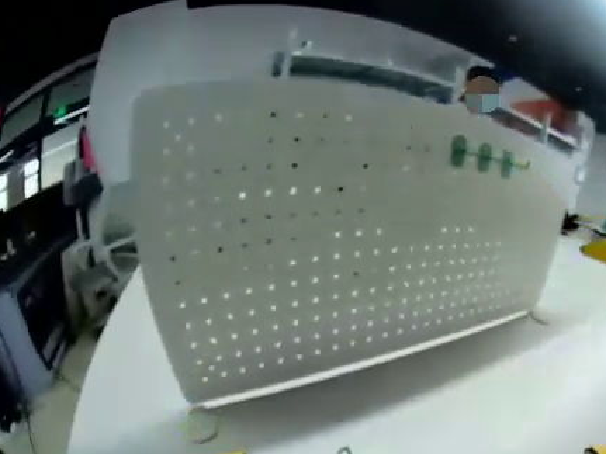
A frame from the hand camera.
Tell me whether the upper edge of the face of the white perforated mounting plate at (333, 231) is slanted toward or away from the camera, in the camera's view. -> toward the camera
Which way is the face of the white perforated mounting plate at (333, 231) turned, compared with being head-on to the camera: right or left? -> right
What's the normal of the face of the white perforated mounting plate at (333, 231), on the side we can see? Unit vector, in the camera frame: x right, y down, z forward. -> [0.26, 0.25, -0.93]
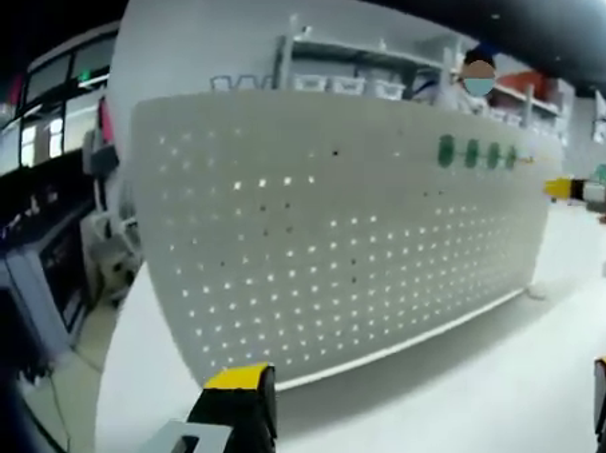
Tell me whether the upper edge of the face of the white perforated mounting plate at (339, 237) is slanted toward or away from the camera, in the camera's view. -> toward the camera
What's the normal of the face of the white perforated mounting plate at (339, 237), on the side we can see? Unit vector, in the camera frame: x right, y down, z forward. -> [0.26, 0.31, -0.92]
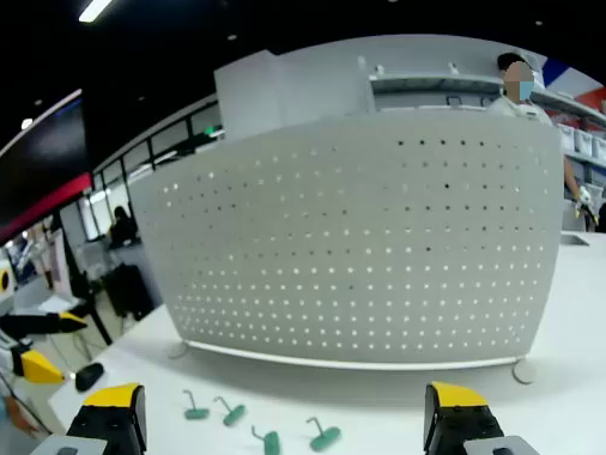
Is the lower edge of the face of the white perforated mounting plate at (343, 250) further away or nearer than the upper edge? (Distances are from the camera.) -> further away
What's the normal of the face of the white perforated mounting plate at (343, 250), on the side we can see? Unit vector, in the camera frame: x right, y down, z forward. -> [-0.27, 0.29, -0.92]
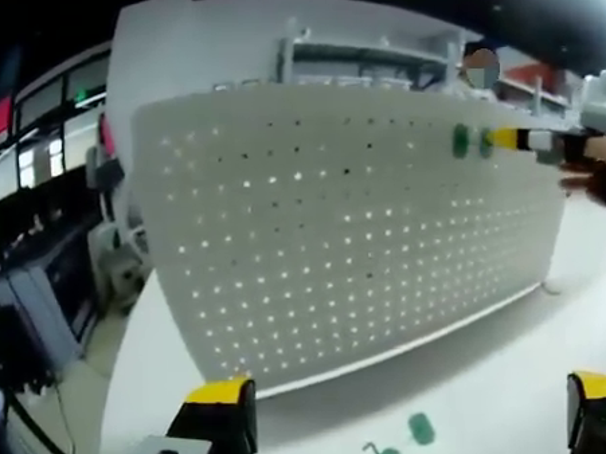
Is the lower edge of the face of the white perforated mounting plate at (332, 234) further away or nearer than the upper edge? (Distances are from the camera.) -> further away
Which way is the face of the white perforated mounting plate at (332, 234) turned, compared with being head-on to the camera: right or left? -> right
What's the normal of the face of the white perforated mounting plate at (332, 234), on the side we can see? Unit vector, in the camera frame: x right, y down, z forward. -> [0.23, 0.30, -0.93]
